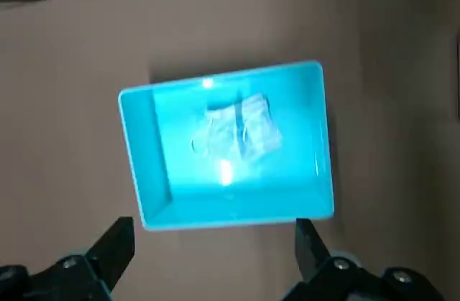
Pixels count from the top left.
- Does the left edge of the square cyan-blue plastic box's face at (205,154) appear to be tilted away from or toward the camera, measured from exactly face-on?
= Away from the camera
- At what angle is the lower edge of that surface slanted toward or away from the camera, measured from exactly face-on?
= Away from the camera by 14°
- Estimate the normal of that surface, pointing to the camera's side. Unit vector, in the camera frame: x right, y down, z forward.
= [-0.14, 0.21, -0.97]
